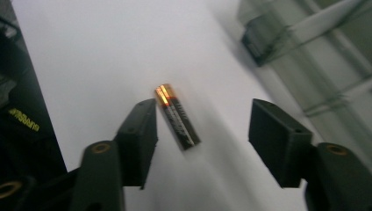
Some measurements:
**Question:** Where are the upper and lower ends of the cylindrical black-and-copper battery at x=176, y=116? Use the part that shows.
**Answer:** x=160, y=85 and x=192, y=146

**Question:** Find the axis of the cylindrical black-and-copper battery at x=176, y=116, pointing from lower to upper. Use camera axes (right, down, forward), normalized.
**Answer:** x=-0.46, y=-0.86, z=0.22

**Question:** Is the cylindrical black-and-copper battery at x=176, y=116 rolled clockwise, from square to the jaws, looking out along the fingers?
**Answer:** nope

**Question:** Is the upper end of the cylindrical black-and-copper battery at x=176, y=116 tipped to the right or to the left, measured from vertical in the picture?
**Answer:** to the left

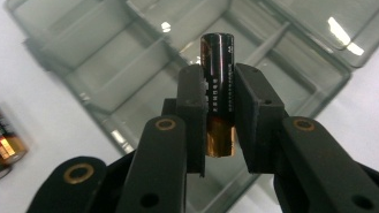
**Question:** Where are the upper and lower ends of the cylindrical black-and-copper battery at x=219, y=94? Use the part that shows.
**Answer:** x=215, y=33 and x=222, y=157

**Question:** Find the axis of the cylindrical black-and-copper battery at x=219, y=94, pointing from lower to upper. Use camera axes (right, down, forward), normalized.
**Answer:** x=-0.03, y=-1.00, z=0.07

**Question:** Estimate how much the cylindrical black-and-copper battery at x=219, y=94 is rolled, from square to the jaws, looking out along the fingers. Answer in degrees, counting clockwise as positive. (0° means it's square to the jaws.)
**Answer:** -3

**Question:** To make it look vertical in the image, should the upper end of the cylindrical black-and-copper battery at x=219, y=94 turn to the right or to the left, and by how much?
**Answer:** turn it to the right by 3°

